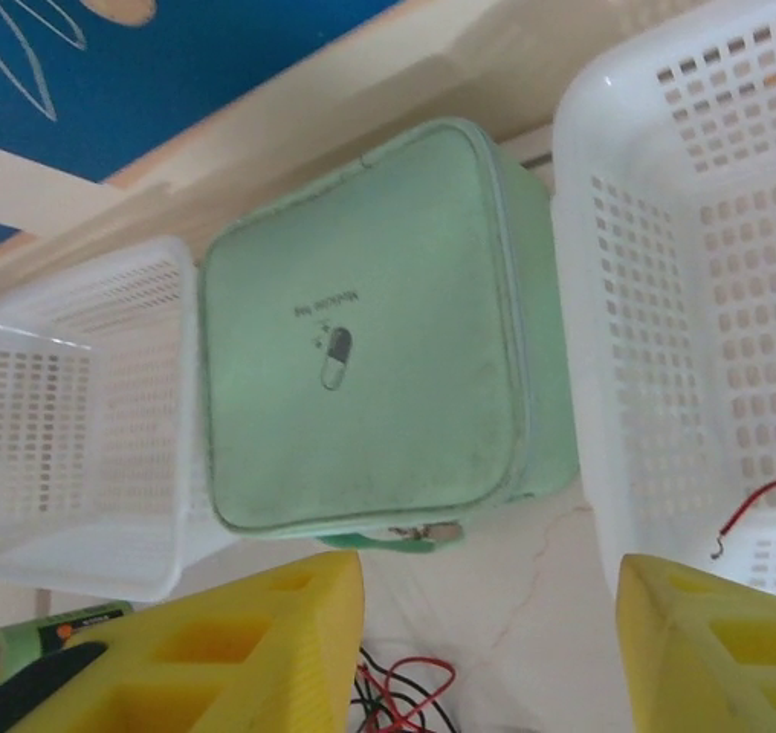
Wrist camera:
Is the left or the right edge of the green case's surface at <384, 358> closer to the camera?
the right edge
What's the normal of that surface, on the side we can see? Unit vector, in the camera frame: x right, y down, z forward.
x=-0.65, y=-0.08, z=-0.75
